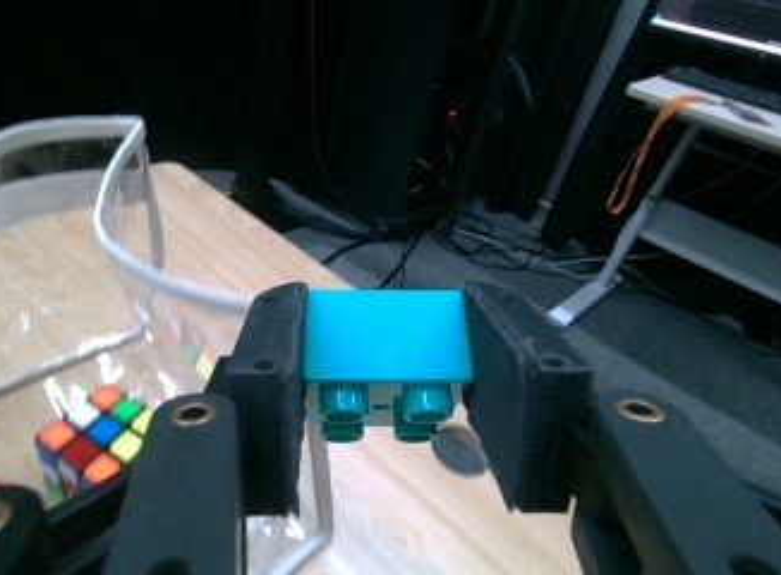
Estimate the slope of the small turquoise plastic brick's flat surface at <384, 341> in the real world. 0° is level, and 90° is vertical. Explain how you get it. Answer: Normal (right, down, forward): x=0.13, y=-0.45, z=-0.89
Up: x=0.23, y=-0.79, z=-0.57
Result: 27°
